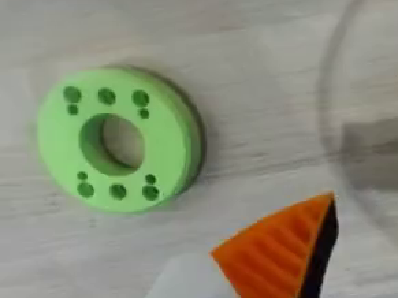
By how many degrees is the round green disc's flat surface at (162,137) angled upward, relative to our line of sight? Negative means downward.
-12
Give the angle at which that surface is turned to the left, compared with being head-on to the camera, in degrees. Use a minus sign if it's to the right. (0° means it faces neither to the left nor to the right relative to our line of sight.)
27
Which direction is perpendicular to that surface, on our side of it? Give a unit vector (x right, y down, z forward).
[-0.40, 0.20, -0.89]
